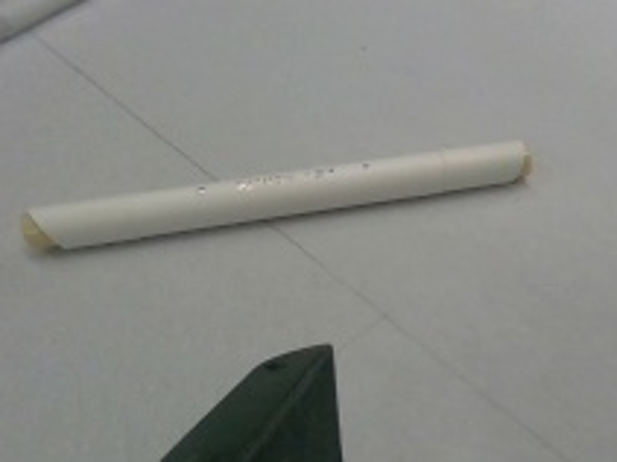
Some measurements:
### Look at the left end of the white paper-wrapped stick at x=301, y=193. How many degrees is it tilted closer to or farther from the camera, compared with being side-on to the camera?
5 degrees farther

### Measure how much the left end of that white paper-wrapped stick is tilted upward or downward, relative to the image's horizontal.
8 degrees down

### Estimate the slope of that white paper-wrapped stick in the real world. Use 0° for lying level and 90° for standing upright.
1 degree

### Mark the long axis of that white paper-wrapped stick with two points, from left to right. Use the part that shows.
x=25, y=234 and x=531, y=160

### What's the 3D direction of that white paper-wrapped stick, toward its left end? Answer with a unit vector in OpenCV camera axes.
x=-0.98, y=0.18, z=0.08

